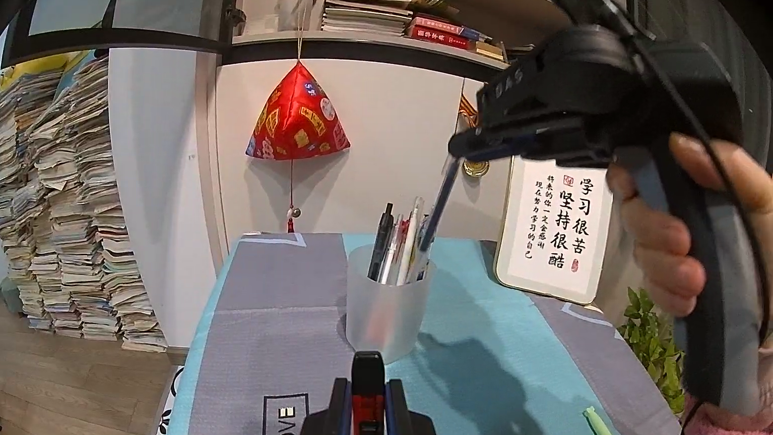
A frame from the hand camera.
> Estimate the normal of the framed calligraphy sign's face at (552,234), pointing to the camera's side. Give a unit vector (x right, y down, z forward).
[-0.07, -0.06, -1.00]
